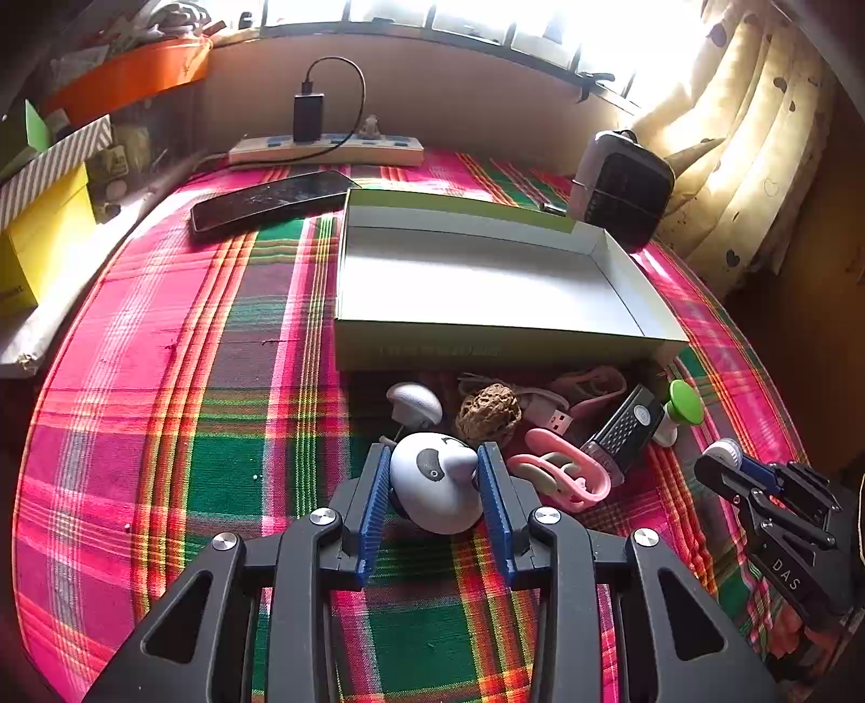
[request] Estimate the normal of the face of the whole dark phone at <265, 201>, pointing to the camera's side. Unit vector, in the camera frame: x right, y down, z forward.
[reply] x=0.18, y=-0.65, z=-0.74
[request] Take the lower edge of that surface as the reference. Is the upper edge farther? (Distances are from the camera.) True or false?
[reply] True.
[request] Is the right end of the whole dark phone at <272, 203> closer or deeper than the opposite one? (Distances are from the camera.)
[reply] Deeper.
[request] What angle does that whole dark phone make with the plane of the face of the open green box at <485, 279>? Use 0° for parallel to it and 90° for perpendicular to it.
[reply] 1°.
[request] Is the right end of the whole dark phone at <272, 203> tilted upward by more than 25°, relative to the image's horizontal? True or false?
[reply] False.
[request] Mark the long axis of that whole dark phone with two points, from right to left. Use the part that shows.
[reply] <358, 186> and <188, 229>
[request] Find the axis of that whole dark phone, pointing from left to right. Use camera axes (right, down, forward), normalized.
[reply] x=0.77, y=-0.35, z=0.52
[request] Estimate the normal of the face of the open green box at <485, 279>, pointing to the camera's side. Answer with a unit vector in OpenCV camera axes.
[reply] x=0.20, y=-0.62, z=-0.76
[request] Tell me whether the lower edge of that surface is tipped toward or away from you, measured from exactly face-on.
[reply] Toward me.
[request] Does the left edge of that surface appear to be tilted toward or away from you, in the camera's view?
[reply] Toward me.
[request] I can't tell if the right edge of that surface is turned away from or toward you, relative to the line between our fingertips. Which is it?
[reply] Away from me.
